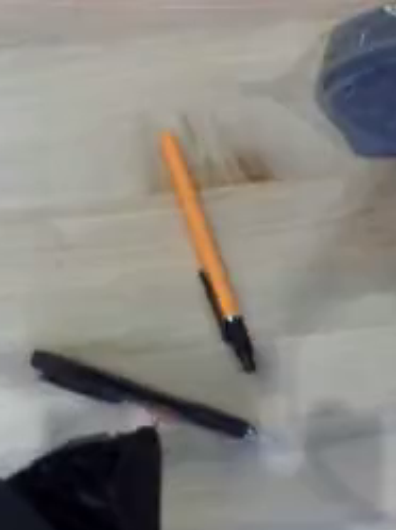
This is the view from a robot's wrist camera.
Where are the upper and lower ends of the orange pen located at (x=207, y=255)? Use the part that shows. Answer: (x=164, y=132) and (x=248, y=373)
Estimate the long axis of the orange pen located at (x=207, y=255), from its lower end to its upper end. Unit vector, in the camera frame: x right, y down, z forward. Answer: x=-0.33, y=-0.93, z=0.13
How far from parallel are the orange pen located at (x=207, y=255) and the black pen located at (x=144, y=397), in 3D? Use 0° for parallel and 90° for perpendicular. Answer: 54°
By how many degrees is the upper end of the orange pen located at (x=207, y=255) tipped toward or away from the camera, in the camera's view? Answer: 8° away
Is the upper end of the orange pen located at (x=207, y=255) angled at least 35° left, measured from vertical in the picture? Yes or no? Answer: no
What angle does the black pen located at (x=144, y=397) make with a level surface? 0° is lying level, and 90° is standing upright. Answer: 1°
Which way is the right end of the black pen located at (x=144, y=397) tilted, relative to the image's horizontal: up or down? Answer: down
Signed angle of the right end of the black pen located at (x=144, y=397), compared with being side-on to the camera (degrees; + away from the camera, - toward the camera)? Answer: 4
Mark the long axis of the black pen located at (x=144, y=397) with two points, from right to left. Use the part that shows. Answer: (x=257, y=431) and (x=29, y=362)
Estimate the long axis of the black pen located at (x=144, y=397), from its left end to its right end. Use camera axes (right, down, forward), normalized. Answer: x=0.95, y=0.30, z=0.08
